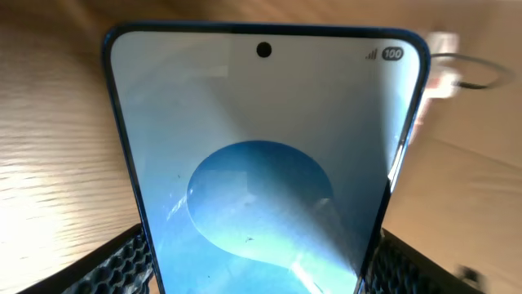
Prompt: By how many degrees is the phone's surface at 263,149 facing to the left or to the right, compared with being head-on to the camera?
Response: To the left by 2°

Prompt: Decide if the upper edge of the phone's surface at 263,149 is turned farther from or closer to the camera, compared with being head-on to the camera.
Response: Closer to the camera

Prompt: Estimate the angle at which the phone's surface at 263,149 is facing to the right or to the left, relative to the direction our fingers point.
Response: To the left by 2°

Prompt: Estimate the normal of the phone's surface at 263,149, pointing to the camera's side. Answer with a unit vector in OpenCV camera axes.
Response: (-0.04, 0.40, -0.92)

